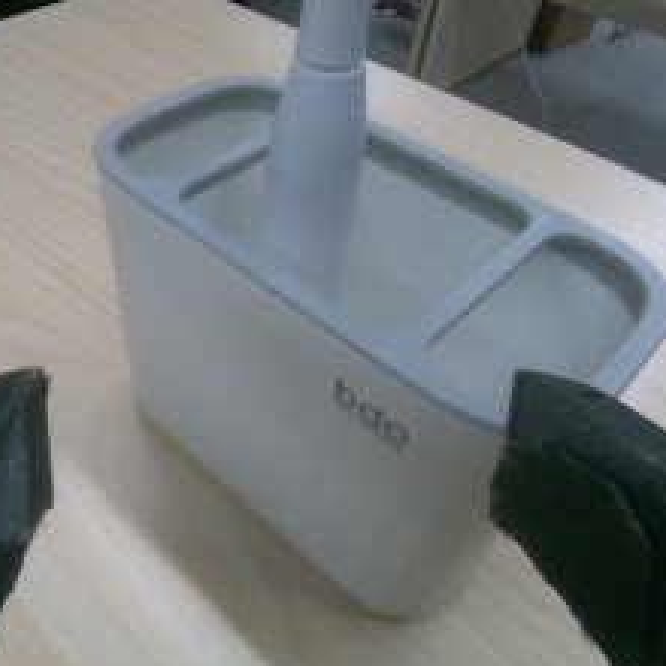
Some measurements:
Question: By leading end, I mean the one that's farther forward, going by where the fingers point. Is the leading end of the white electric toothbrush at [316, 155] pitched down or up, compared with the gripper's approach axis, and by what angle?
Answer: 65 degrees down

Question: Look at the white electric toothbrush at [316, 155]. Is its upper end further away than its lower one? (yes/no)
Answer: no

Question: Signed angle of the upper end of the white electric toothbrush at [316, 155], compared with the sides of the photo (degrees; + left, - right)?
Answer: -6

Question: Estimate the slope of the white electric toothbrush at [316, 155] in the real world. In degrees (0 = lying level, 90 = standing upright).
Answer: 82 degrees

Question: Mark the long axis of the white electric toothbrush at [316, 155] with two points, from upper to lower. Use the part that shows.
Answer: [334, 0] and [301, 293]

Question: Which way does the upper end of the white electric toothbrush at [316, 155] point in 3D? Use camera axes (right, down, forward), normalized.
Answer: (0.12, -0.76, -0.63)

